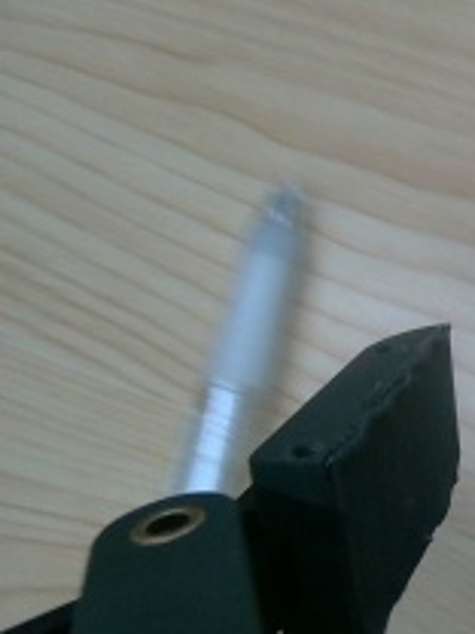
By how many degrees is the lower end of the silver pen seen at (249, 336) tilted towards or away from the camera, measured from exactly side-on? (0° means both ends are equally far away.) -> 26 degrees towards.
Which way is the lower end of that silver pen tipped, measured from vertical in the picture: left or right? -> Left.
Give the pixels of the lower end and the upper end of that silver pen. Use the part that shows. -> (206, 495) and (290, 186)
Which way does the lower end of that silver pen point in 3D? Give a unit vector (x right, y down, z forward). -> [-0.22, 0.87, -0.43]
